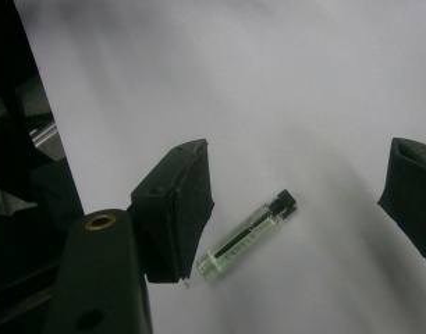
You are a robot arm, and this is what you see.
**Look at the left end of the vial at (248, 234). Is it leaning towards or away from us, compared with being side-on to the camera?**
Away

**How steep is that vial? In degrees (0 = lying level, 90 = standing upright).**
1°

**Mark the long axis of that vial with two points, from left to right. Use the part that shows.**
(201, 274) and (292, 196)

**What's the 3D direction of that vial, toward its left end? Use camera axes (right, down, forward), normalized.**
(-0.75, 0.65, 0.14)

